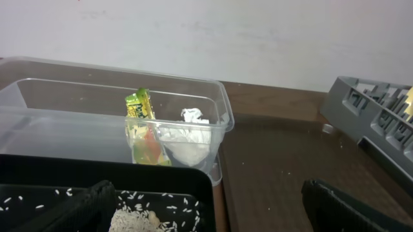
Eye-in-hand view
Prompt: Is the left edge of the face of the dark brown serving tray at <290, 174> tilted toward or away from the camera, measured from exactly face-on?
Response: Toward the camera.

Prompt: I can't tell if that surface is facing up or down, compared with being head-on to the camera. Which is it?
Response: Up.

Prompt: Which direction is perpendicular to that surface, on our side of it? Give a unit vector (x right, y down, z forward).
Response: (0.15, -0.83, -0.54)

